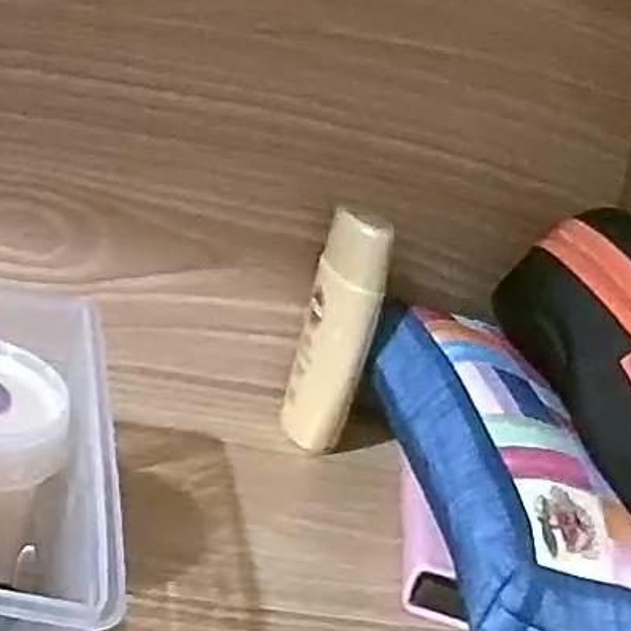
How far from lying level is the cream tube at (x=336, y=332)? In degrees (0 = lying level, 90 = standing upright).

89 deg

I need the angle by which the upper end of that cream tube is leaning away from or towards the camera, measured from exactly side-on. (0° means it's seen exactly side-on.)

22 deg towards

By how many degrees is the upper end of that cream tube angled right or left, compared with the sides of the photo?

16 deg right

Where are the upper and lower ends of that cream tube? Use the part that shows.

(x=366, y=214) and (x=301, y=448)

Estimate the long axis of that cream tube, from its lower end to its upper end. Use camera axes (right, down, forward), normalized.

[0.26, -0.89, -0.37]

